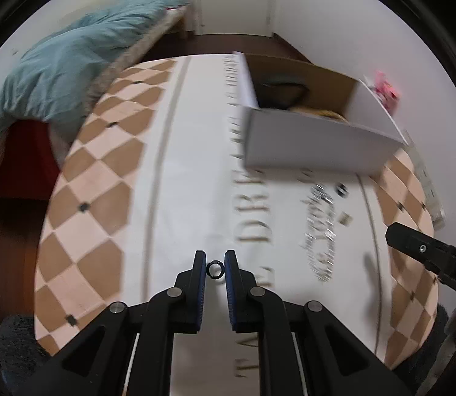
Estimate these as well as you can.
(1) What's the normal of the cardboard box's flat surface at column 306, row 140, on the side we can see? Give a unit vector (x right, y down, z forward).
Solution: x=0.03, y=0.91, z=-0.41
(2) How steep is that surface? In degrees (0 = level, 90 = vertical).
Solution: 88°
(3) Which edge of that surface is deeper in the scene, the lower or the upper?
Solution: lower
